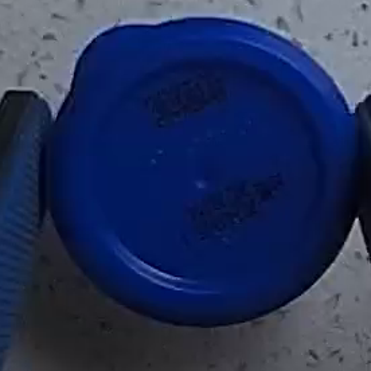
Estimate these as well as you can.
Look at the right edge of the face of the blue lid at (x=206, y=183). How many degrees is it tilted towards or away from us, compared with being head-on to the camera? Away by 2 deg.
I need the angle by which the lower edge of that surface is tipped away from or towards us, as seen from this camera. Away by 11 deg.
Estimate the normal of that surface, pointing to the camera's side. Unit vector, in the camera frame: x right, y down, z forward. (0.00, 0.19, -0.98)
